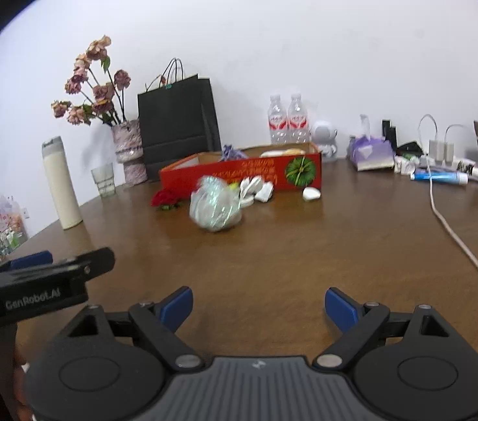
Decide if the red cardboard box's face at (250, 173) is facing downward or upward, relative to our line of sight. down
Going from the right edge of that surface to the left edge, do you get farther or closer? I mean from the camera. farther
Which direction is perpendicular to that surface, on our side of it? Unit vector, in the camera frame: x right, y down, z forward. (-0.19, 0.41, -0.89)
